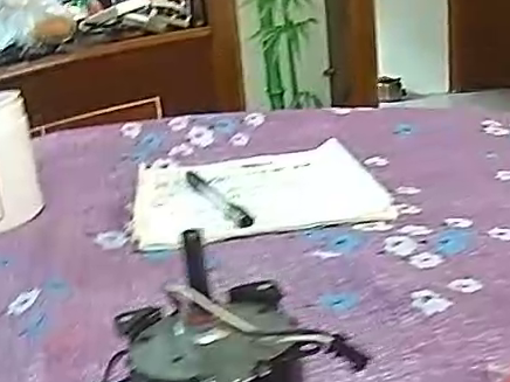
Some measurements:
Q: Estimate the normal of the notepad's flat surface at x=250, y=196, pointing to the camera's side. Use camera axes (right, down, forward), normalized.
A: (-0.10, -0.95, -0.30)
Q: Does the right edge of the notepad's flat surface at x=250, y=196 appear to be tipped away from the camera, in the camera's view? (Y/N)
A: N
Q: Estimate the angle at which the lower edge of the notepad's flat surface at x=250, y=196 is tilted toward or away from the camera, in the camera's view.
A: 72° toward
